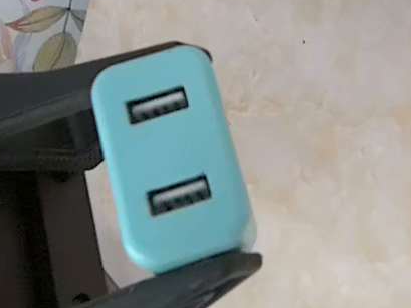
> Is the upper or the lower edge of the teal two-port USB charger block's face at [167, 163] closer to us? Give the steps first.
Normal (right, down, forward): [-0.11, -0.23, -0.97]
Result: lower
